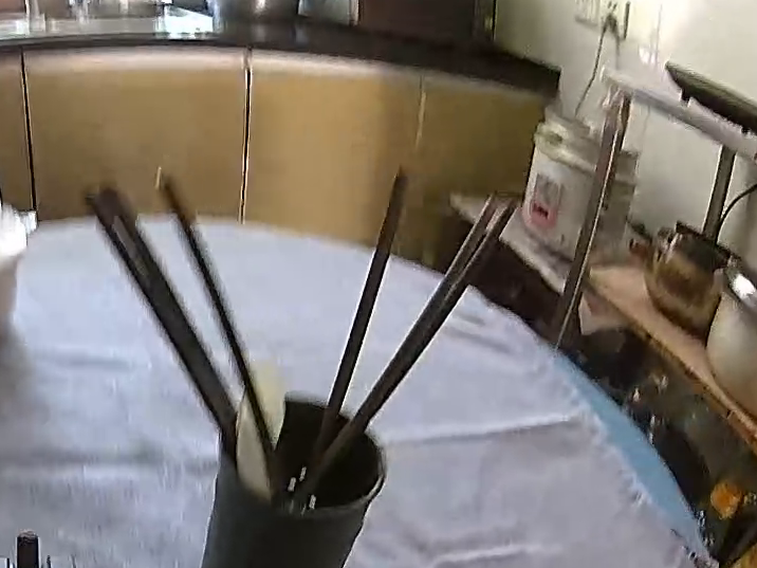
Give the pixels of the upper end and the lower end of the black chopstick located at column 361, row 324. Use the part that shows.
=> column 402, row 169 and column 307, row 476
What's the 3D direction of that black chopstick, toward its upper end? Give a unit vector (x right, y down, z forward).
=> x=0.30, y=-0.94, z=0.12
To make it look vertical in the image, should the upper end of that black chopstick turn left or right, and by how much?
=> Turn it 17 degrees left
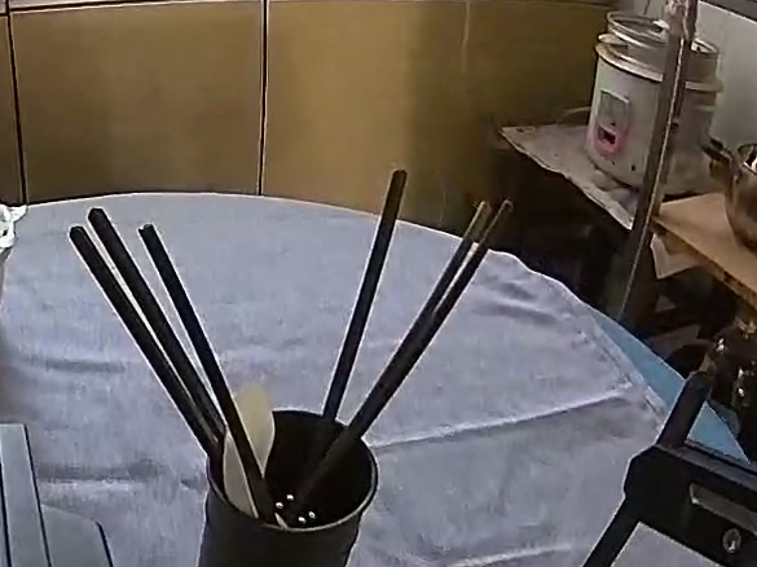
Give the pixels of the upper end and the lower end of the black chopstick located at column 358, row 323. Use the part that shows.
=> column 399, row 168 and column 306, row 474
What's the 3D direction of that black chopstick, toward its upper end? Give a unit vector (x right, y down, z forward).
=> x=0.28, y=-0.96, z=-0.01
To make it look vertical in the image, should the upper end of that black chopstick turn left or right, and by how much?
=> Turn it 17 degrees left
